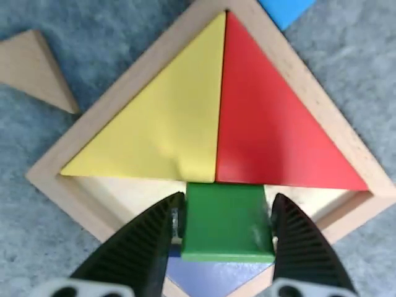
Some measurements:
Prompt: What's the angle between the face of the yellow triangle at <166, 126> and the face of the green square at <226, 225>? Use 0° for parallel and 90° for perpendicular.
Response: 63 degrees

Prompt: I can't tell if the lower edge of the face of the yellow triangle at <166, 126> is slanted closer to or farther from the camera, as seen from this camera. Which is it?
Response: farther from the camera

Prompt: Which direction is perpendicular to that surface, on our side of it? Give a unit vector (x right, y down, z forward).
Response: (-0.05, 0.29, -0.95)

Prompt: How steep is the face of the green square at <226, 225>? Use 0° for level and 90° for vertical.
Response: 64 degrees

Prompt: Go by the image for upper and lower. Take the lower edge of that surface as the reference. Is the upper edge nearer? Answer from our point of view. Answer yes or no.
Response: no

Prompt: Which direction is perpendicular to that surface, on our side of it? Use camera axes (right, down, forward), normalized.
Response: (-0.02, -0.72, -0.69)

